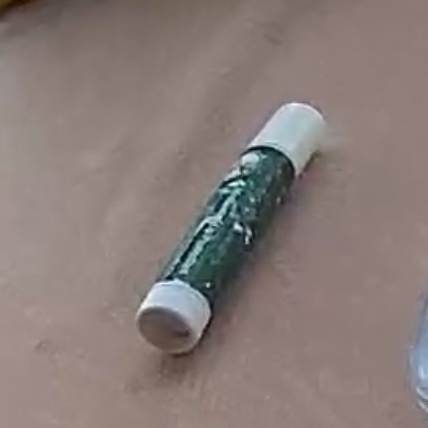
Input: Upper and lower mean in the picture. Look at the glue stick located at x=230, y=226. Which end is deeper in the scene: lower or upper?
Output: Upper
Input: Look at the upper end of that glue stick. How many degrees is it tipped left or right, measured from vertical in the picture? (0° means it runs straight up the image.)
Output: Right by 32 deg
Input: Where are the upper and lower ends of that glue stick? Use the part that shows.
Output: x=313, y=106 and x=156, y=353
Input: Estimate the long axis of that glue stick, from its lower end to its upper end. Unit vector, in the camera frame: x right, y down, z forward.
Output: x=0.41, y=-0.66, z=0.63
